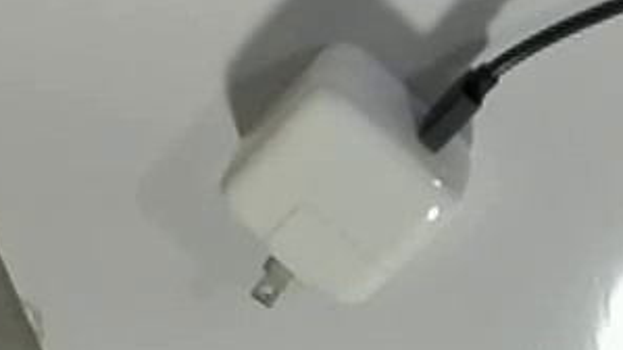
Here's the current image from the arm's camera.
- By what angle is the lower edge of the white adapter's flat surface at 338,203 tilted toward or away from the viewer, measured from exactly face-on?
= 27 degrees away.
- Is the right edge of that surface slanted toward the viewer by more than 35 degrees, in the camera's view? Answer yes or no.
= No.
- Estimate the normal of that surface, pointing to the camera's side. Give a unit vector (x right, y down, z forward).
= [-0.22, 0.43, -0.87]
